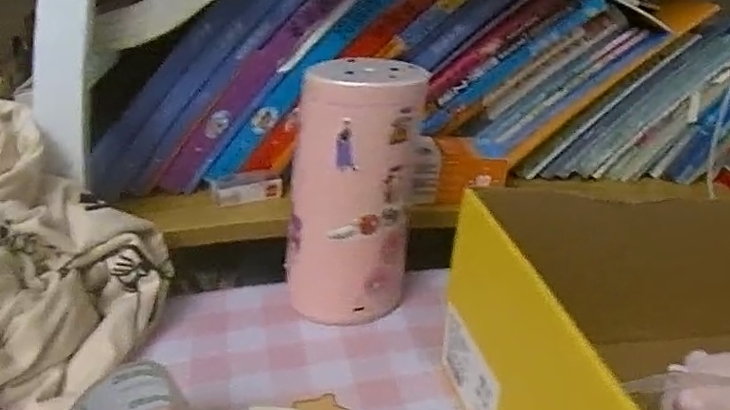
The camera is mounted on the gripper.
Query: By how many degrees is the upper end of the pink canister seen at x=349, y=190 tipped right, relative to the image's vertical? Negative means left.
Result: 6
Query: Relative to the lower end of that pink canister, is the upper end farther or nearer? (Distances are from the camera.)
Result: nearer
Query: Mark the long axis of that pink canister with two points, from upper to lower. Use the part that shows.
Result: x=369, y=59 and x=339, y=323
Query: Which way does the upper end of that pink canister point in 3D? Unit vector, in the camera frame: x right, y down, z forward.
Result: x=0.07, y=-0.93, z=-0.36
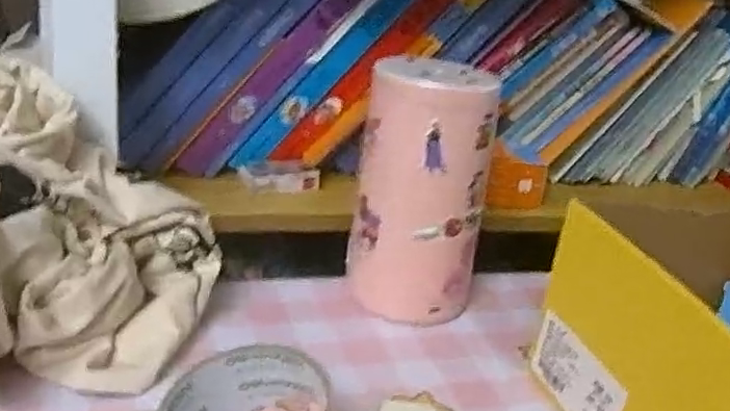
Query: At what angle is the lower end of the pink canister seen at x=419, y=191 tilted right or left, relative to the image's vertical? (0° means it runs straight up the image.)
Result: left by 9°
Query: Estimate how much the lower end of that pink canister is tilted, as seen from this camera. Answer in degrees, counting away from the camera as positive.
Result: 20
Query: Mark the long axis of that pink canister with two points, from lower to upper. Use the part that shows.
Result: x=398, y=321 and x=438, y=61
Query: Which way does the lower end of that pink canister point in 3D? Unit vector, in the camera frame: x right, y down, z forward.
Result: x=-0.12, y=0.92, z=0.36
